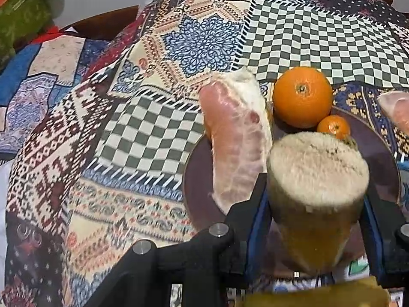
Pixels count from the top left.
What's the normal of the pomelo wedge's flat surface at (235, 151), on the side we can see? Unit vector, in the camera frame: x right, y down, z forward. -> [-0.33, 0.04, -0.94]
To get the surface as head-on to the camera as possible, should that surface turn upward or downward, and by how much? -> Turn it 2° up.
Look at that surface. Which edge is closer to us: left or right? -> Right.
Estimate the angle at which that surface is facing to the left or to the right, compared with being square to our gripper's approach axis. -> 4° right.
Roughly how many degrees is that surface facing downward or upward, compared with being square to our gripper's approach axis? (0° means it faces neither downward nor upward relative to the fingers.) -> 22° up.
